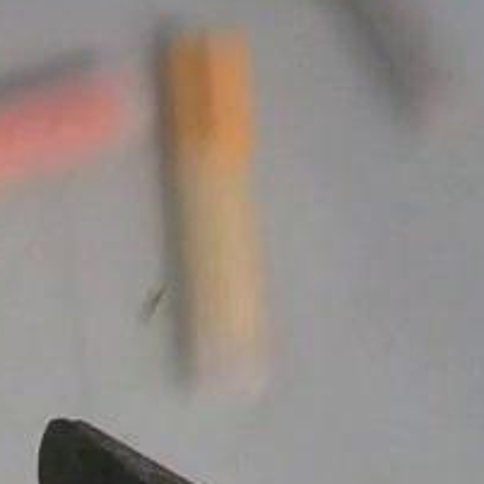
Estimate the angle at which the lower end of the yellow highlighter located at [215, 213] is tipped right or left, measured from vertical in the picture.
Right by 5 degrees.
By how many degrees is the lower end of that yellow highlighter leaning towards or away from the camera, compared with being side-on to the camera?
Towards by 15 degrees.
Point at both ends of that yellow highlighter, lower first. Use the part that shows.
[229, 394] and [200, 29]
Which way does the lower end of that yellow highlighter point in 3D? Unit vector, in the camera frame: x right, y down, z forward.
(0.09, 0.97, -0.22)
